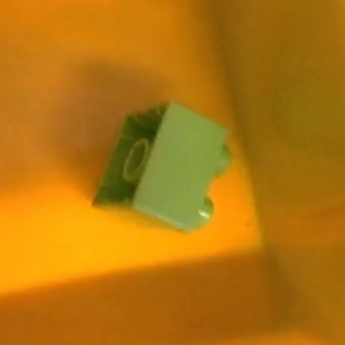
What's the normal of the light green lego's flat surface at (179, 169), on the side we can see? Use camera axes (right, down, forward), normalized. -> x=0.27, y=-0.12, z=-0.96
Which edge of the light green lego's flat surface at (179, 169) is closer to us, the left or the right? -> the left edge
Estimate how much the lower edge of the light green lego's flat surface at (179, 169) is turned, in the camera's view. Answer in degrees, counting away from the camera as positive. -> -8
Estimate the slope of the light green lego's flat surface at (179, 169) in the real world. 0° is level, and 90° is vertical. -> 2°
